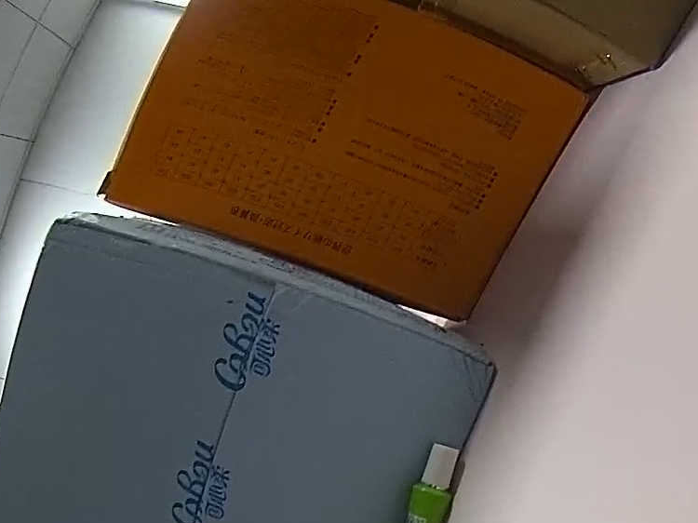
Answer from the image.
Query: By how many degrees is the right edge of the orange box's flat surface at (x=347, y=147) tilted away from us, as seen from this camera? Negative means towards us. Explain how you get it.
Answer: Normal (right, down, forward): x=-0.01, y=0.16, z=-0.99
Result: -1
